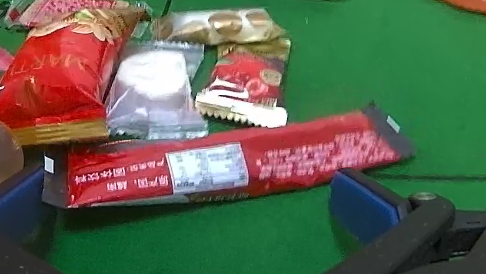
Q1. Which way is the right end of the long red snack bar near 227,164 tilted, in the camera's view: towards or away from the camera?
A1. Away from the camera

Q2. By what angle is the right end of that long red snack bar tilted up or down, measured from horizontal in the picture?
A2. Up by 9 deg

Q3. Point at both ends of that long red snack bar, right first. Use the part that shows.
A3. 410,130 and 43,185

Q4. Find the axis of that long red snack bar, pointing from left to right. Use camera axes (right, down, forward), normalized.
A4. [0.93, -0.12, 0.34]

